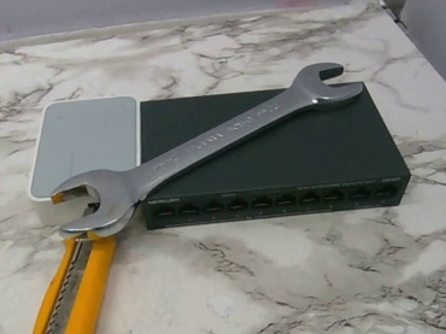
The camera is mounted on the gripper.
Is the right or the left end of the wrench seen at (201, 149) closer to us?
left
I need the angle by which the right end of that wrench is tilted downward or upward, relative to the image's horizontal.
29 degrees up
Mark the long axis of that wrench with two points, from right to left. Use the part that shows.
(355, 65) and (59, 227)
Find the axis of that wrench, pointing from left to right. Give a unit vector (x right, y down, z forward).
[0.77, -0.43, 0.48]
